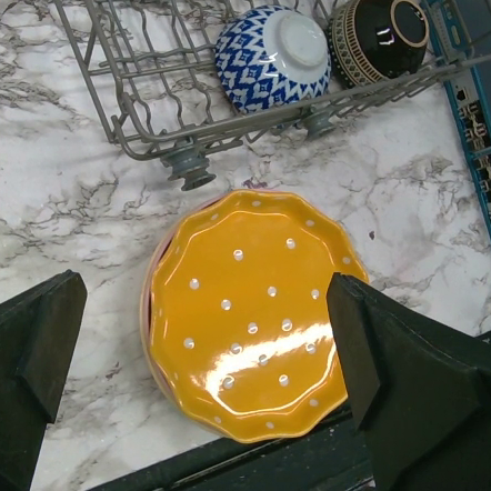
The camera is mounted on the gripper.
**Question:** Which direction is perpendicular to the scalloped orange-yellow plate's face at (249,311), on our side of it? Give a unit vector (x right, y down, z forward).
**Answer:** [0.41, -0.12, -0.90]

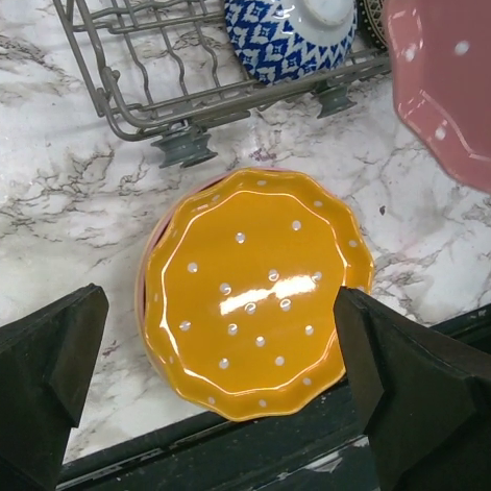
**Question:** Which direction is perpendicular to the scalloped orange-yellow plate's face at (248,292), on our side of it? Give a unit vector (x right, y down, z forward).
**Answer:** [0.38, 0.05, -0.92]

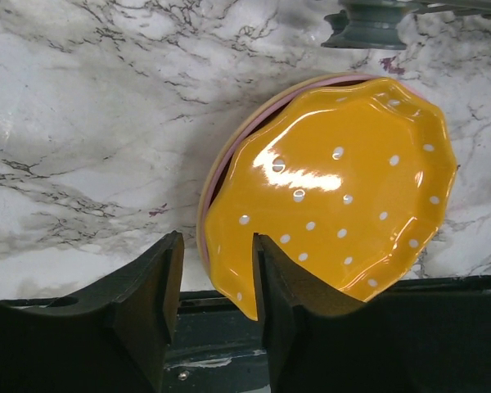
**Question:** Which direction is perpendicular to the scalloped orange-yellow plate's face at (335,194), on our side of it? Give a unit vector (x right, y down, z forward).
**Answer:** [0.31, 0.44, -0.84]

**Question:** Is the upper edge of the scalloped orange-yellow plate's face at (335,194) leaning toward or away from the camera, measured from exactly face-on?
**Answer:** toward

